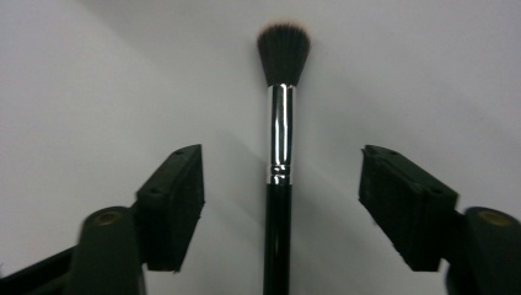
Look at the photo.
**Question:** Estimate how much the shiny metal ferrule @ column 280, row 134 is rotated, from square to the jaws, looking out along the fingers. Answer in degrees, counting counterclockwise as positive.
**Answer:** -2

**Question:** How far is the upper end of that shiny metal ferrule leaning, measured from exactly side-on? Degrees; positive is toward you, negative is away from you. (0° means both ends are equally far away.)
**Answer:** -7

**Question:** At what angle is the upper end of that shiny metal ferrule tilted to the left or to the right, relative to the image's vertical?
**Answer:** 2 degrees right.

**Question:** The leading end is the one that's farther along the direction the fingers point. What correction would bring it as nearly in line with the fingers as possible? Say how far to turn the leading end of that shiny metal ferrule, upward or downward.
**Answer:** Turn it 68 degrees down.

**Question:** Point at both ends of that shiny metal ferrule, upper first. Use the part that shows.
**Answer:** column 282, row 84 and column 279, row 184

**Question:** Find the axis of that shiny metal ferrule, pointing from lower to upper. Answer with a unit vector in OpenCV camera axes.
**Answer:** [0.04, -1.00, 0.08]

